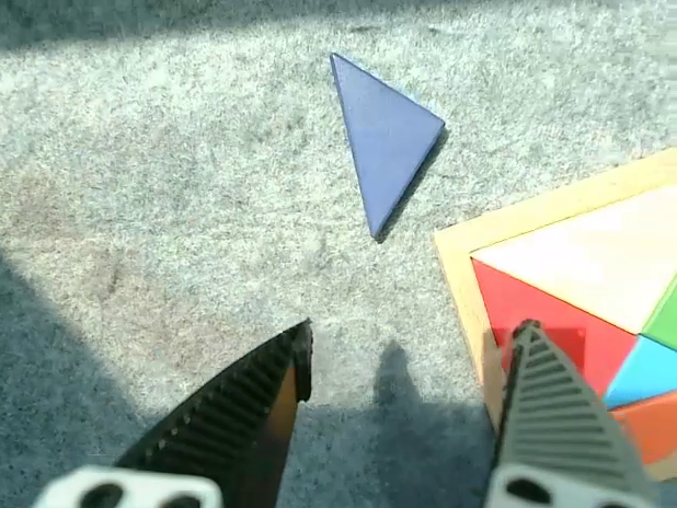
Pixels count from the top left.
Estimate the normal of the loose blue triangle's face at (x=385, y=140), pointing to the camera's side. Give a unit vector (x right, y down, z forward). [-0.03, 0.15, -0.99]
